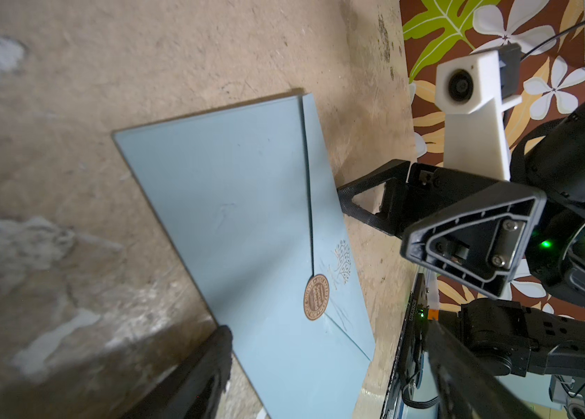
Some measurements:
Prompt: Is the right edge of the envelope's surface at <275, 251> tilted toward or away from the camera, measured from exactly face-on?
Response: away

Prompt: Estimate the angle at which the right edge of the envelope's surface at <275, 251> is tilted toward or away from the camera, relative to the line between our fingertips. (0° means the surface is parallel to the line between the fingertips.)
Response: 59 deg away

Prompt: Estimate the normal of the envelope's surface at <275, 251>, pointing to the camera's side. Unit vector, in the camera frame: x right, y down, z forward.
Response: x=0.75, y=-0.03, z=-0.66

